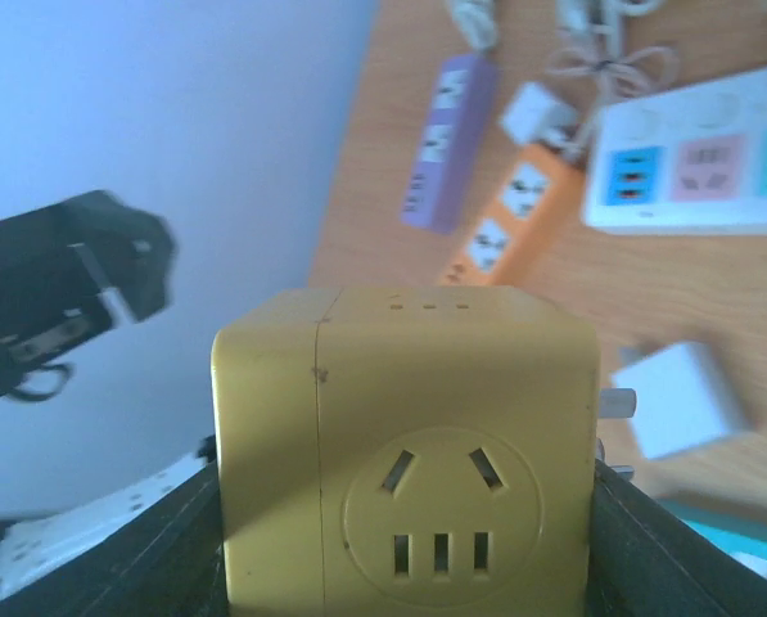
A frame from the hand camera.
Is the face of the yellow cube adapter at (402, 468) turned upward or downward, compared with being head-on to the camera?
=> downward
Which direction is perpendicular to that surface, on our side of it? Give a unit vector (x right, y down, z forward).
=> [-0.01, 0.12, -0.99]
